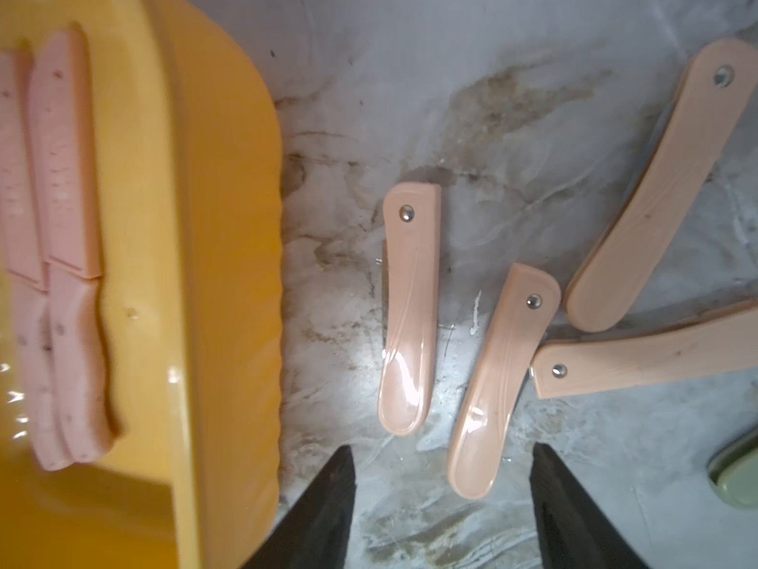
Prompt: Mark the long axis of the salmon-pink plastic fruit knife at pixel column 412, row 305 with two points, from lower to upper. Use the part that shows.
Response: column 409, row 435 and column 414, row 182

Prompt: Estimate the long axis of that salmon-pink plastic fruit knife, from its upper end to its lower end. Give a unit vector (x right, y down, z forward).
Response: x=0.00, y=0.96, z=0.26

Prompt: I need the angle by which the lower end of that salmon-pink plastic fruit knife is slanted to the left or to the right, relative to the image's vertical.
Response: 1° to the left.

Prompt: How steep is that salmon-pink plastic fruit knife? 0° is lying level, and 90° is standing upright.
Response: 0°.

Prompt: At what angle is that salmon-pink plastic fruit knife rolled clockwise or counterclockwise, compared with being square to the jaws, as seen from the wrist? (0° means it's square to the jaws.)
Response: 2° clockwise.

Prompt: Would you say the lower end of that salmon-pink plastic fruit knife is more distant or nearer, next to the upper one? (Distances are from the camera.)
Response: More distant.

